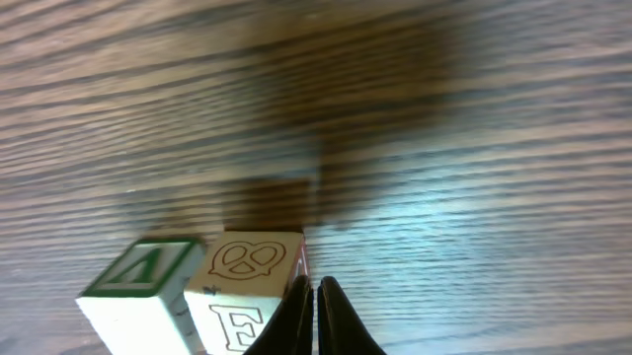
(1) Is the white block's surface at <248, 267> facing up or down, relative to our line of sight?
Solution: Up
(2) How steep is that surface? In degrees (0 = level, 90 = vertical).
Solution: 90°
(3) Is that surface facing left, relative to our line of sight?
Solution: Yes
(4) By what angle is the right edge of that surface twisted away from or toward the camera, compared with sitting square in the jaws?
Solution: 7° toward
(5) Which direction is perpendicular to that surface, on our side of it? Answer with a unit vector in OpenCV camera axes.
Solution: [-0.11, -0.89, -0.45]
